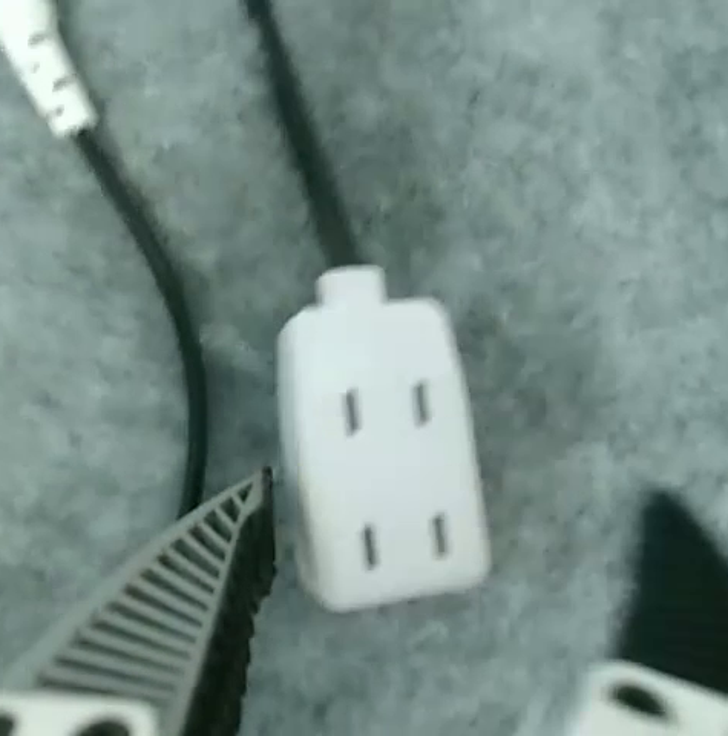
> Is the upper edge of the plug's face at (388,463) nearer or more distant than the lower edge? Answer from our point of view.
Nearer
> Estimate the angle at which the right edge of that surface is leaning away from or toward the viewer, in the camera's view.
Away from the viewer by 12 degrees
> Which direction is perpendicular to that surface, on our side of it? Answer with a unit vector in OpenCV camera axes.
(0.17, 0.08, -0.98)
